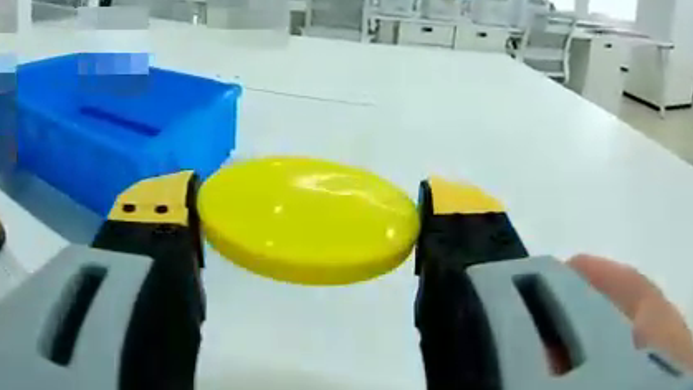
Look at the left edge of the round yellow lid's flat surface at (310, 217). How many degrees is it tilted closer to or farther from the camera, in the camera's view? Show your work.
Normal (right, down, forward): x=0.09, y=-0.80, z=-0.60
Result: 5° closer
